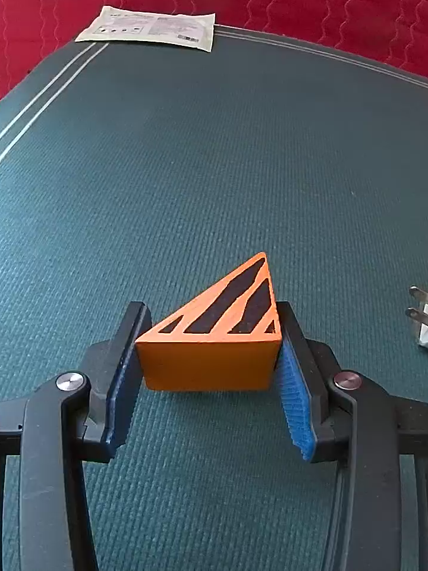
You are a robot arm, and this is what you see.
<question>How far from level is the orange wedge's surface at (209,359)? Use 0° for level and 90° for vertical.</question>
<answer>74 deg</answer>
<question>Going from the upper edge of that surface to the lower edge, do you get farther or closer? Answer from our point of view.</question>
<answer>Farther</answer>
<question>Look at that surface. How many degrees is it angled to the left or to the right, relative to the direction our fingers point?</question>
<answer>1 deg to the right</answer>
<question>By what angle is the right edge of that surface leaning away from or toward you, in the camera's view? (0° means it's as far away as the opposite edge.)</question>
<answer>2 deg away from me</answer>
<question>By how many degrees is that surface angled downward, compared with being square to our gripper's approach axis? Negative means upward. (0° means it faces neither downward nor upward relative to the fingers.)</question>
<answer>15</answer>
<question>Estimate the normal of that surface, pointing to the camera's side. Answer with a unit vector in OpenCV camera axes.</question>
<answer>x=0.03, y=0.66, z=-0.75</answer>
